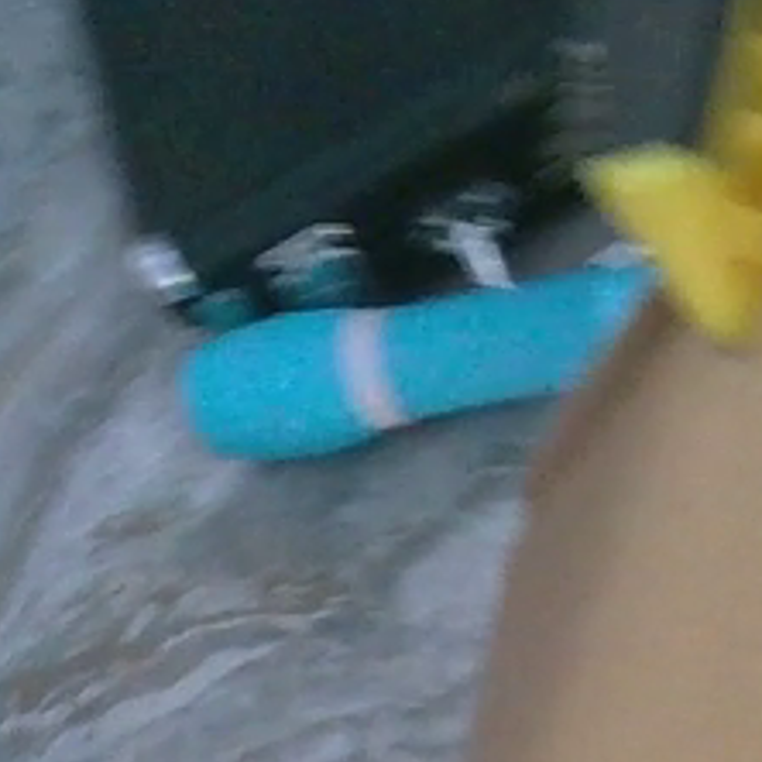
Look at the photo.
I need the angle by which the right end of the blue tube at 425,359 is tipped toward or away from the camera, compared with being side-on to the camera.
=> 17 degrees toward
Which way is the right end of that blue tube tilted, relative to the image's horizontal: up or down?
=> Up
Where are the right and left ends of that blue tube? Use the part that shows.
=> 657,308 and 188,412
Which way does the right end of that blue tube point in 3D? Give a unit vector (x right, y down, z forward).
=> (0.92, -0.22, -0.32)
